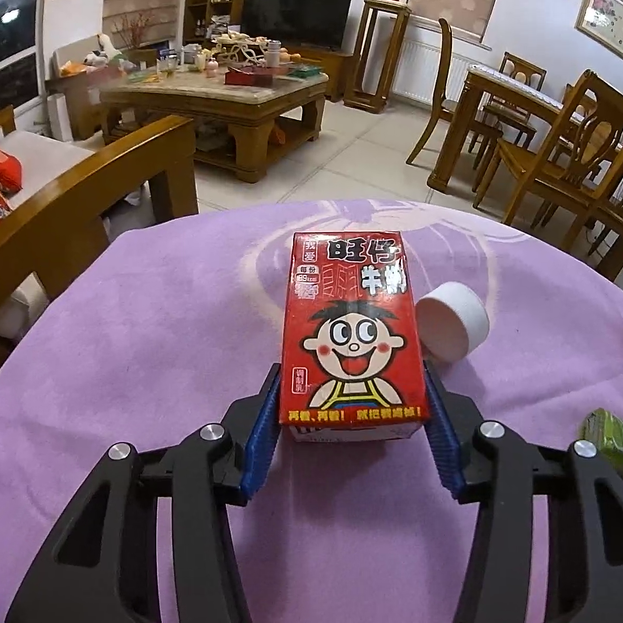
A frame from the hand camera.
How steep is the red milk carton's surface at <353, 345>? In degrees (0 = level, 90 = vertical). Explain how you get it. Normal (right, down, forward): [-0.08, -0.54, -0.84]
Up: [0.08, -0.59, -0.80]
Result: 10 degrees.
